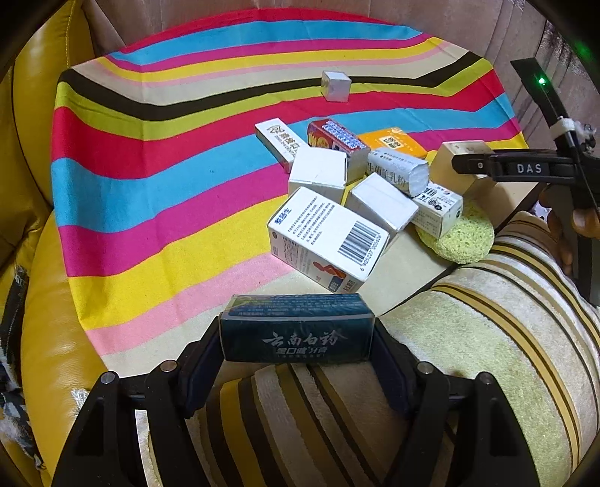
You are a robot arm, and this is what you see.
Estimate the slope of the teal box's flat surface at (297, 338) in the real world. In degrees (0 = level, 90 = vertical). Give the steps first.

Normal (right, down, forward): x=0.01, y=0.06, z=-1.00
Up: x=0.04, y=-0.48, z=-0.87
Result: 33°

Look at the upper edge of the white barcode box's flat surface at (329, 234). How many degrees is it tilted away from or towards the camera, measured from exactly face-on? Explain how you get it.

Normal (right, down, forward): x=0.03, y=-0.47, z=-0.88
Result: away from the camera by 31°

